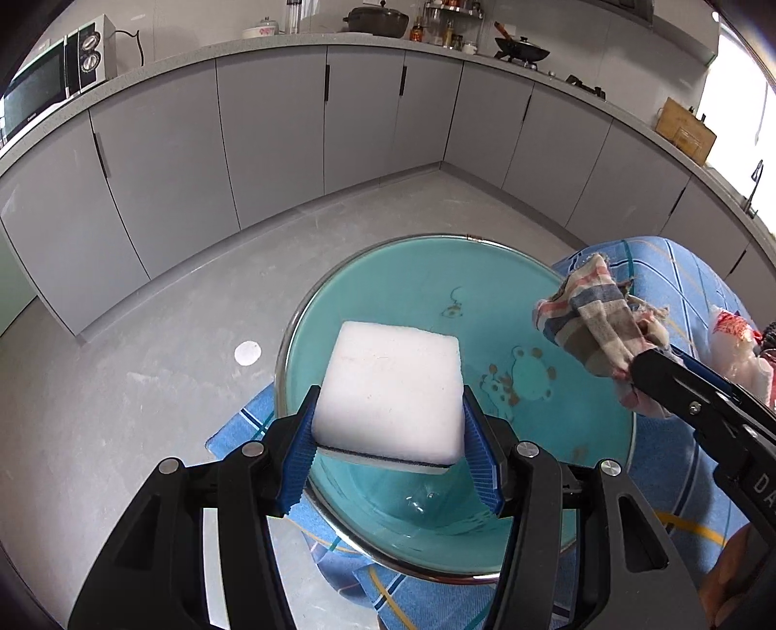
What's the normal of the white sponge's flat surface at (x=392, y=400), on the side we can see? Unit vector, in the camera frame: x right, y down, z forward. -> [0.07, -0.70, -0.71]
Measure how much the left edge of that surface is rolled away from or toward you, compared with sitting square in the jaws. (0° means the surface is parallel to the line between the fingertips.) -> 3 degrees toward me
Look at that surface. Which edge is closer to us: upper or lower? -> the lower edge
